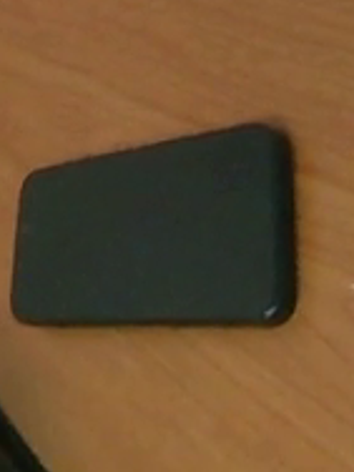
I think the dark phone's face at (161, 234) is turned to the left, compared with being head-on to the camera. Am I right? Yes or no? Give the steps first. Normal (right, down, forward): [-0.72, -0.24, -0.66]
Result: yes
